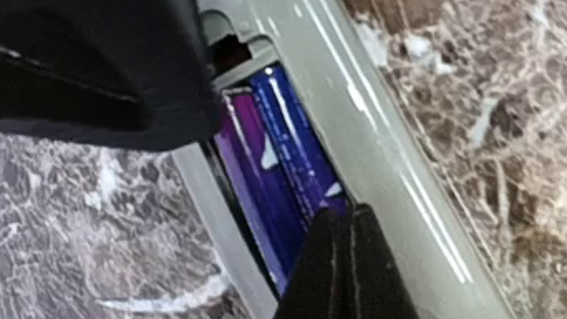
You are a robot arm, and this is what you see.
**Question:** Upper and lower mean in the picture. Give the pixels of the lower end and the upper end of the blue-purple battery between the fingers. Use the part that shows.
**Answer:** column 331, row 216 and column 262, row 69

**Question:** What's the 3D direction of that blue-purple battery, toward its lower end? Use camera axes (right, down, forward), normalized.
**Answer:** (0.41, 0.91, -0.05)

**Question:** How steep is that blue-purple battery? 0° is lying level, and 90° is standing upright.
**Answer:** 1°

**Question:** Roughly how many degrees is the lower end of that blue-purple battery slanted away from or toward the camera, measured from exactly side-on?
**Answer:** toward the camera by 4°

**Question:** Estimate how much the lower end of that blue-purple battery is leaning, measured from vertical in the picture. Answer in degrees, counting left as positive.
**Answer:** -25

